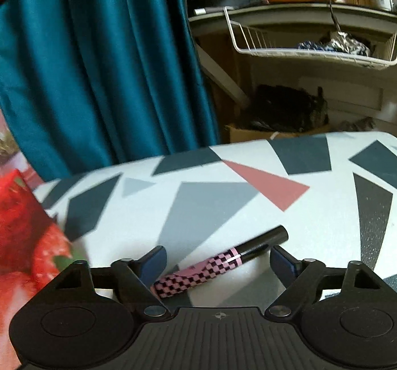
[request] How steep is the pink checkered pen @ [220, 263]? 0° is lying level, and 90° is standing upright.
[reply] 1 deg
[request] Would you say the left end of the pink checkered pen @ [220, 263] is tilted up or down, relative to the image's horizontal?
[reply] Down
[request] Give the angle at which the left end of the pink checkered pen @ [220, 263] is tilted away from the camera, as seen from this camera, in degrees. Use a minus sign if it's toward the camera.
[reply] -8
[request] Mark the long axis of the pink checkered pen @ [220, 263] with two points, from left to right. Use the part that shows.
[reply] [152, 293] and [286, 229]
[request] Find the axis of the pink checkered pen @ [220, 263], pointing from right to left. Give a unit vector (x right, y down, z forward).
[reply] [-0.91, 0.36, -0.18]
